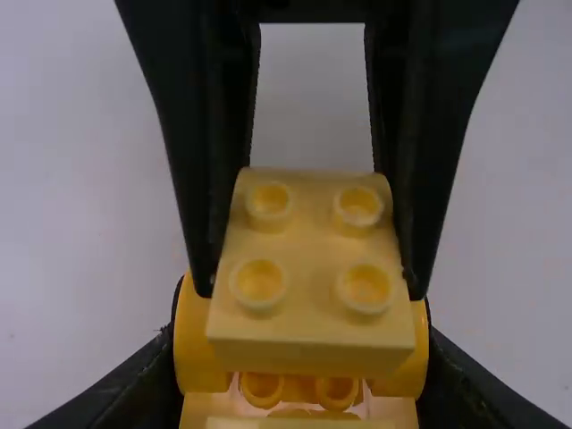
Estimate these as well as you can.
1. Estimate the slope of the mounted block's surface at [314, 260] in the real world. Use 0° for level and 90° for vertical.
1 degree
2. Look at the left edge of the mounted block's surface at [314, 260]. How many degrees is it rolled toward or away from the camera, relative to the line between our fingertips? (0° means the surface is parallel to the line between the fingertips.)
away by 2 degrees
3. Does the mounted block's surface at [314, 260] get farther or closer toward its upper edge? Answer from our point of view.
farther
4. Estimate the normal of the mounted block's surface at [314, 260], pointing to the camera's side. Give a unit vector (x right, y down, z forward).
[-0.05, -0.58, -0.81]
